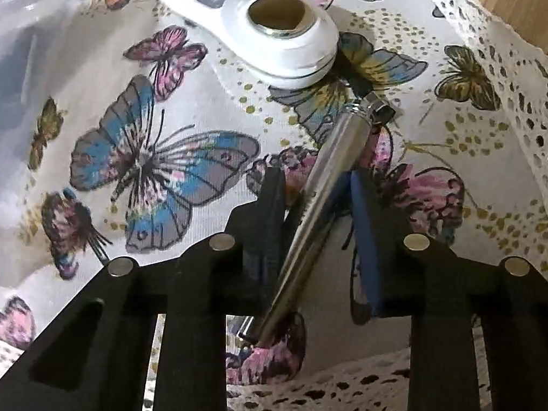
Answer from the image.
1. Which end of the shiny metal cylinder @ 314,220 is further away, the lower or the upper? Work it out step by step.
Ends: upper 360,89; lower 263,348
Axis, lower to upper (right, down, forward): (0.38, -0.90, 0.21)
Result: upper
